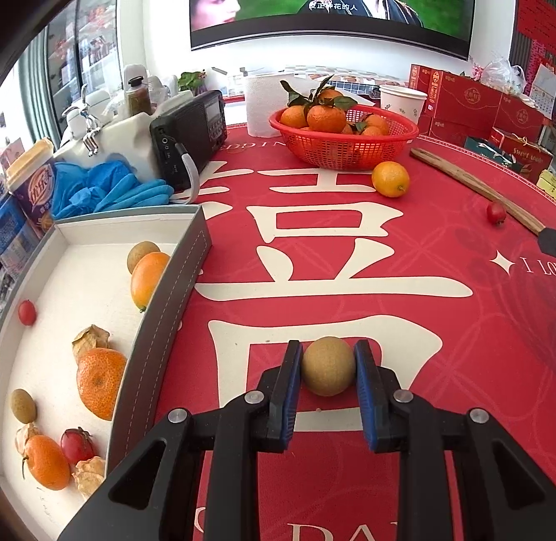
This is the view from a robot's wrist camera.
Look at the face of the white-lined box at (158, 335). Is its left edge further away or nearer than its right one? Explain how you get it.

Normal (right, down, forward): [0.99, 0.07, -0.13]
Result: Nearer.

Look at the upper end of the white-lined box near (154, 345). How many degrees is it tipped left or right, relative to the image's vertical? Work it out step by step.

Ends: upper (211, 213); lower (129, 484)
Result: 17 degrees right.

